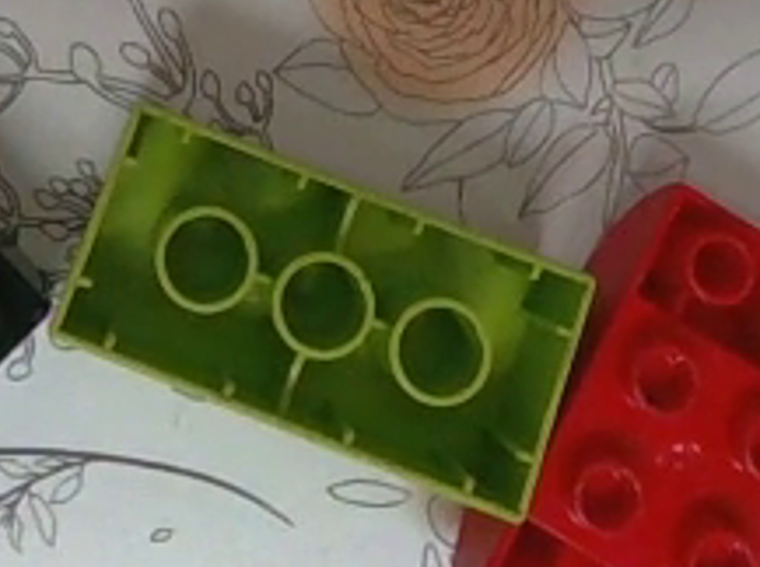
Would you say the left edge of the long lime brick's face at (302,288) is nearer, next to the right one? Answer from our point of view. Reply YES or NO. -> YES
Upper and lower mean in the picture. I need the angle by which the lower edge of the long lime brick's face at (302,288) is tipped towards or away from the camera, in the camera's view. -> 3 deg away from the camera
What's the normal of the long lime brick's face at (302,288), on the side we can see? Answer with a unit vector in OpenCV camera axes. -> x=0.23, y=0.04, z=-0.97
